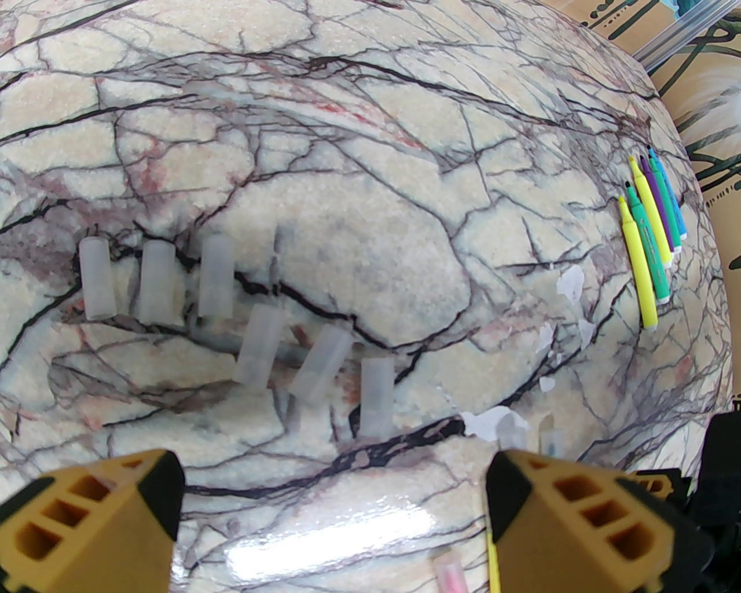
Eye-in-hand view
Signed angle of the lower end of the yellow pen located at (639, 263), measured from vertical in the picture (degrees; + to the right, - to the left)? 13
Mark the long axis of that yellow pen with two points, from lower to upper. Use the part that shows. (651, 331) and (619, 196)
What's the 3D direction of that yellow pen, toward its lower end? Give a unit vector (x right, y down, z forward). [0.20, 0.97, -0.11]
